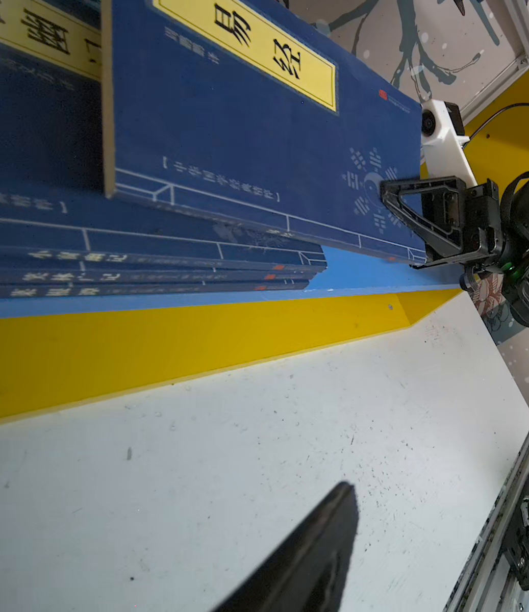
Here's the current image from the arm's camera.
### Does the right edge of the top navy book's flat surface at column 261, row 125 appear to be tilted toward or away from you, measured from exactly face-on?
Away.

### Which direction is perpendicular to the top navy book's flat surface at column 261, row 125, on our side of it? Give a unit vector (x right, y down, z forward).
[0.49, -0.07, -0.87]

